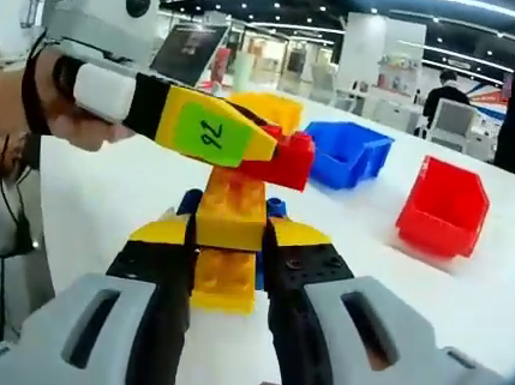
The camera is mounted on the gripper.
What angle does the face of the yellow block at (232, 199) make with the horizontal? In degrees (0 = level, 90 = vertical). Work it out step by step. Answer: Normal (right, down, forward): x=0.08, y=-0.79, z=-0.61
Up: x=0.22, y=-0.84, z=-0.50
Result: 11°
